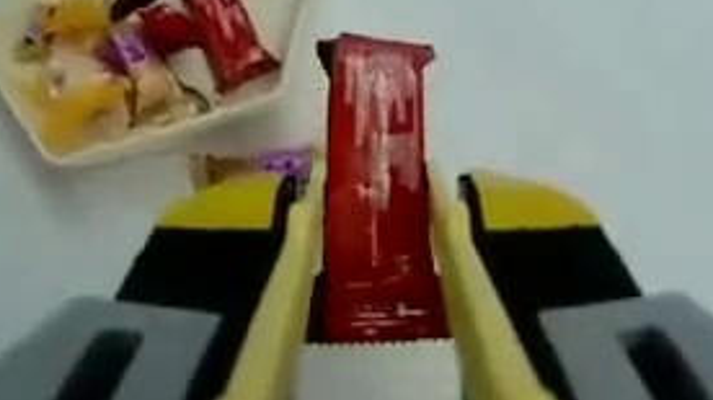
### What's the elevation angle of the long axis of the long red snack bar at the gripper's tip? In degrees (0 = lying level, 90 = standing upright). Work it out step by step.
Ends: lower (381,342); upper (379,33)
Axis, upper to lower (right, down, forward): x=-0.02, y=0.86, z=-0.51
Up: x=-0.05, y=-0.35, z=-0.94
Result: 10°.

